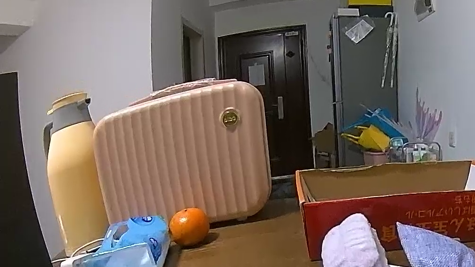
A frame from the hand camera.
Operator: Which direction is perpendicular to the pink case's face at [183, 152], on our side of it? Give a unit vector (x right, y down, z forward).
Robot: [-0.13, 0.06, -0.99]
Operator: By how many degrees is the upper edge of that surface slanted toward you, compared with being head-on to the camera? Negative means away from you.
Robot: 7
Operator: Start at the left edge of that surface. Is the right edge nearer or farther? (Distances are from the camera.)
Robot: nearer
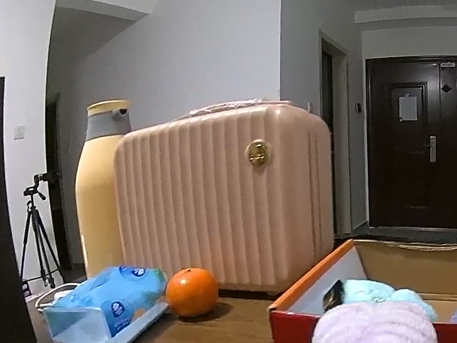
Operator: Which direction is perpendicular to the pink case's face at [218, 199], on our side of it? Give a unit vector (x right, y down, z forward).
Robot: [-0.52, 0.05, -0.85]
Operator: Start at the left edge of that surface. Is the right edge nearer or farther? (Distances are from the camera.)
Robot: nearer
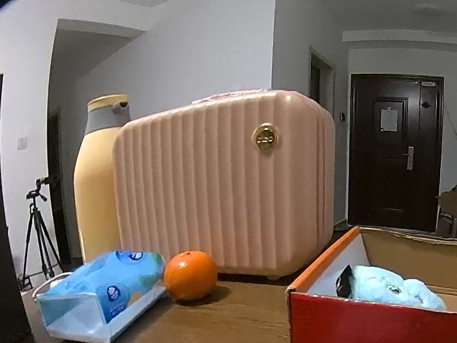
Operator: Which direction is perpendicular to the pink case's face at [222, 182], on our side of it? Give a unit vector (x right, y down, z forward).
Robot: [-0.50, 0.04, -0.87]
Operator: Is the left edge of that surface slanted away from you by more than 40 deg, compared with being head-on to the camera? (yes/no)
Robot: no
